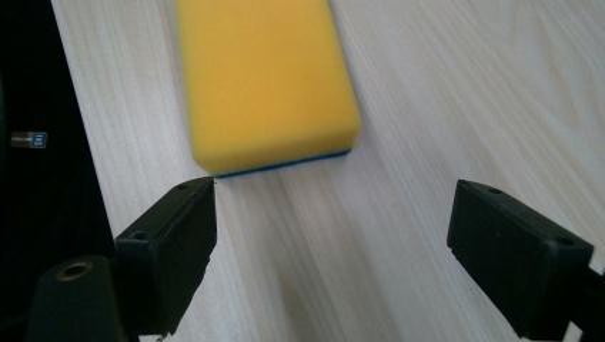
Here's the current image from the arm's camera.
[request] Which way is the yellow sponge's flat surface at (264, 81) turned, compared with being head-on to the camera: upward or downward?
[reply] Up.
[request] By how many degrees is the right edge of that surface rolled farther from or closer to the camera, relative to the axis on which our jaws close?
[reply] 0 degrees.
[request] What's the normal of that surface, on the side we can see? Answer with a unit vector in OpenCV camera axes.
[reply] [0.01, -0.24, -0.97]
